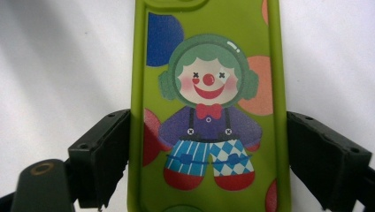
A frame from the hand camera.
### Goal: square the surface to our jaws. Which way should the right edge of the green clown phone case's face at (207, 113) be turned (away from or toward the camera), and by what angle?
Turn it 3° away from the camera

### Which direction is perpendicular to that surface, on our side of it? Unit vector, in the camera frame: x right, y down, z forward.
(-0.04, -0.14, -0.99)

